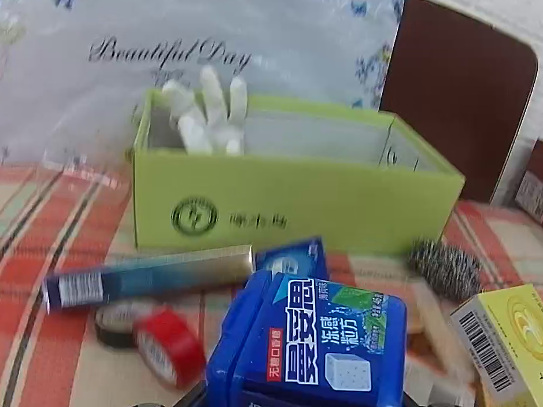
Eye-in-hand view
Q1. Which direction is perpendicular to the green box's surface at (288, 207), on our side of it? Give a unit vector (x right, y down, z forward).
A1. [0.18, 0.53, -0.83]

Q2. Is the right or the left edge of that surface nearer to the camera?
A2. the left edge

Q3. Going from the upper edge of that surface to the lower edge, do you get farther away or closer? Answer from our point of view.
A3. farther away

